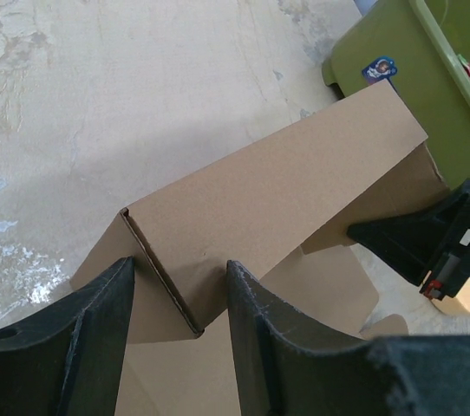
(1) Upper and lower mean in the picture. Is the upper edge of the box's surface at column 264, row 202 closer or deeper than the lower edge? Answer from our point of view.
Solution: deeper
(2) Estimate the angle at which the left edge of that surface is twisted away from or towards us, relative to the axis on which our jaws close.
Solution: 23 degrees towards
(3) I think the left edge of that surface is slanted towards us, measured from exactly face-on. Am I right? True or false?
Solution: true
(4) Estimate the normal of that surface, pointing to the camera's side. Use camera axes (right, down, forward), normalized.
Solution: x=0.49, y=-0.33, z=-0.81
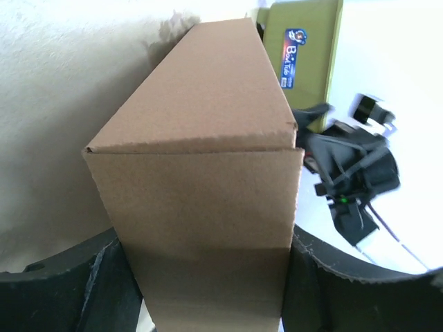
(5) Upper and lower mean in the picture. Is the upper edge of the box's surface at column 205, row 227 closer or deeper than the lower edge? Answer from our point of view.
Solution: closer
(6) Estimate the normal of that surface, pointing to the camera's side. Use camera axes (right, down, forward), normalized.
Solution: x=-0.03, y=0.54, z=-0.84
